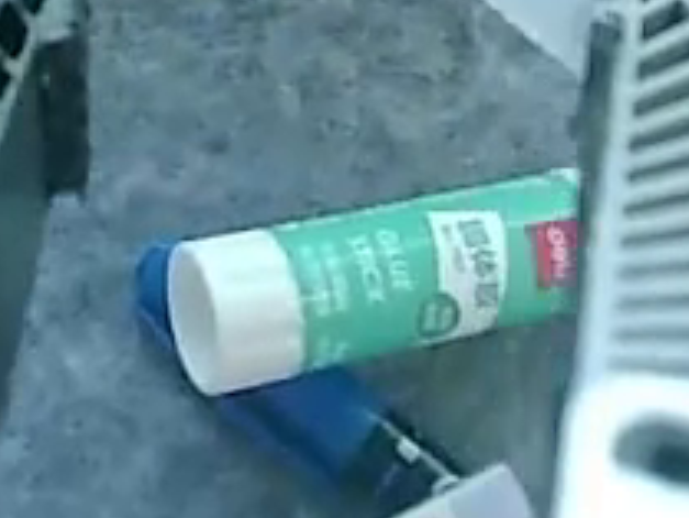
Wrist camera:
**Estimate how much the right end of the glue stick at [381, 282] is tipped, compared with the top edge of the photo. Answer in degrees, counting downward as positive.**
-12

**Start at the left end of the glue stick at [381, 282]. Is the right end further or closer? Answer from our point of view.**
further

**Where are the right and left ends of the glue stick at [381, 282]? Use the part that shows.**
[595, 238] and [172, 325]

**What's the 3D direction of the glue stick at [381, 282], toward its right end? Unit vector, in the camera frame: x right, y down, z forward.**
[0.90, -0.19, 0.40]

